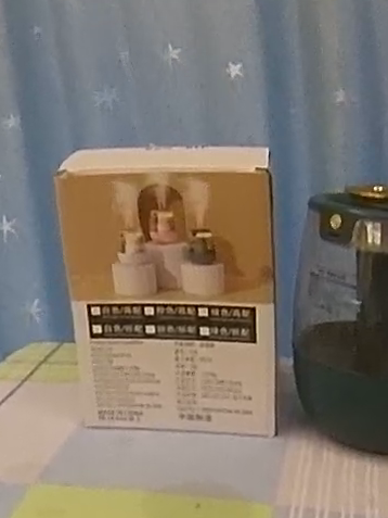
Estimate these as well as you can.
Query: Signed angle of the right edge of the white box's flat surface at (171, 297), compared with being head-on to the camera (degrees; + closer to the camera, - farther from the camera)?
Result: 9
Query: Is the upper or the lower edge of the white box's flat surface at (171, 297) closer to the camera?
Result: upper
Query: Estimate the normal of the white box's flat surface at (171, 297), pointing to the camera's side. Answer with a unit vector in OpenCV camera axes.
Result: (-0.12, 0.20, -0.97)
